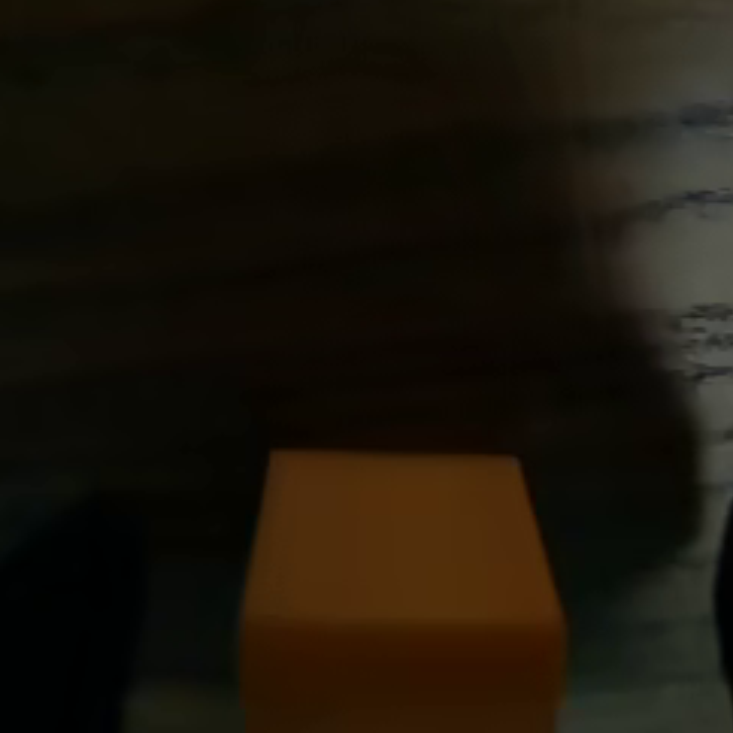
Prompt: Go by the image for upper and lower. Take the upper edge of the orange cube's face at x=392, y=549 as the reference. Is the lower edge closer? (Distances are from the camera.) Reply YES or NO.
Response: YES

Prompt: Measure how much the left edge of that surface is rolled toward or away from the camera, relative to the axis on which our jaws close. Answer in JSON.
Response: {"direction": "toward", "degrees": 3}

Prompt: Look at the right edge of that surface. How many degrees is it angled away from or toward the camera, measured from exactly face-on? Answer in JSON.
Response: {"direction": "away", "degrees": 3}

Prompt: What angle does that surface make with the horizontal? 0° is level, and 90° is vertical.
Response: 86°

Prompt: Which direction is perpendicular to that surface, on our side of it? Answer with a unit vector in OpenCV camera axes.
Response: (0.02, -0.89, -0.46)

